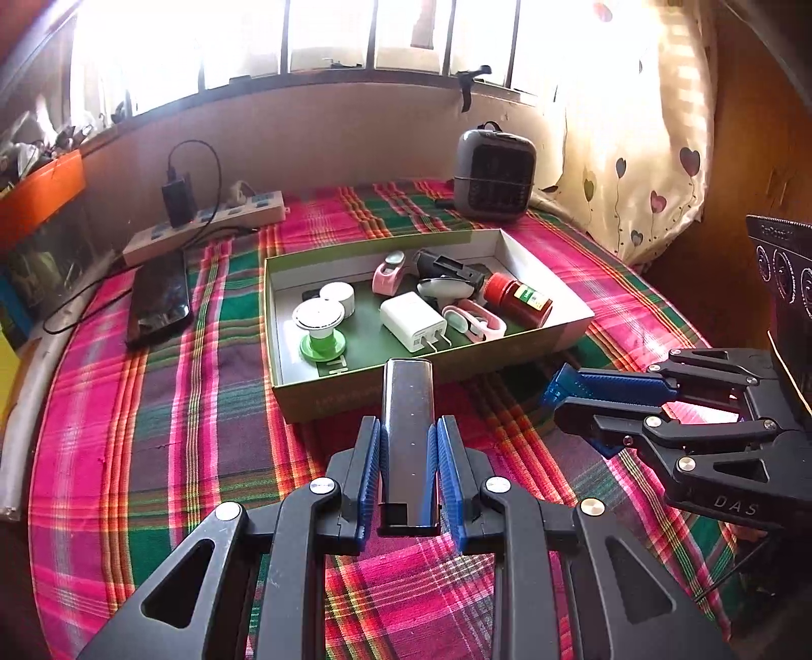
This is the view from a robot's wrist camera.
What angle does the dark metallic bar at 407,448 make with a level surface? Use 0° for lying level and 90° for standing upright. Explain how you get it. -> Ends: upper 405,359; lower 409,536
Axis, lower to upper (right, down, forward): (-0.02, -0.67, 0.74)
Up: (0.07, -0.73, -0.68)
Result: 1 degree.
